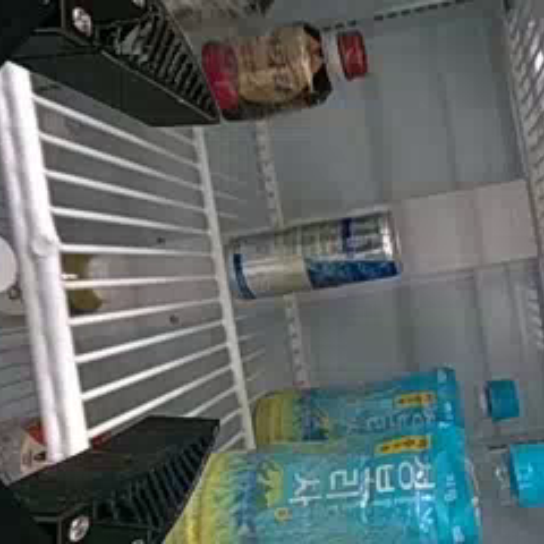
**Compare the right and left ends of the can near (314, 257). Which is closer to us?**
Right.

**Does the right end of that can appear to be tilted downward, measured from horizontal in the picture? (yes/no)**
No.

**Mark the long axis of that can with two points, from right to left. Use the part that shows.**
(396, 243) and (228, 272)

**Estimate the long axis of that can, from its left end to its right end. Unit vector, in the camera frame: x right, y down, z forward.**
[0.93, -0.16, -0.33]

